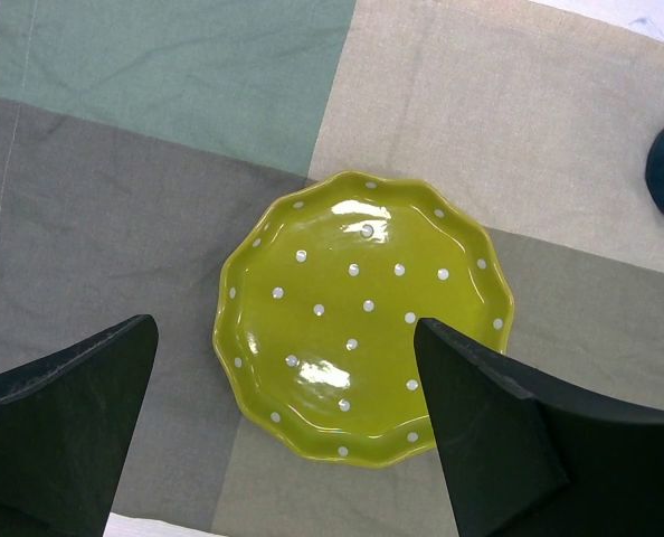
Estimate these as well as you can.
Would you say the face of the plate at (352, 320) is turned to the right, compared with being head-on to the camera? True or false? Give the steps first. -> Normal (right, down, forward): [0.11, 0.05, -0.99]
Result: true
